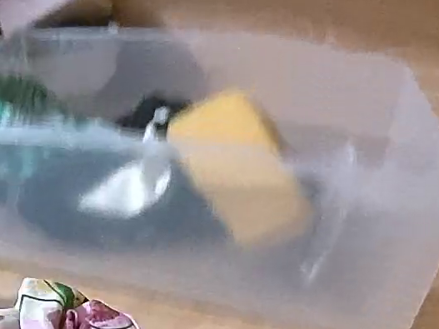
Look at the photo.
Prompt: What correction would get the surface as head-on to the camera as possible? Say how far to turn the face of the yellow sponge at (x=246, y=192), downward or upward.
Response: Turn it upward by 35 degrees.

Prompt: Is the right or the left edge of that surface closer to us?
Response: The right edge.

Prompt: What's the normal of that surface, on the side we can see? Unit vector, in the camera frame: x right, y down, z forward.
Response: (-0.18, 0.52, -0.83)

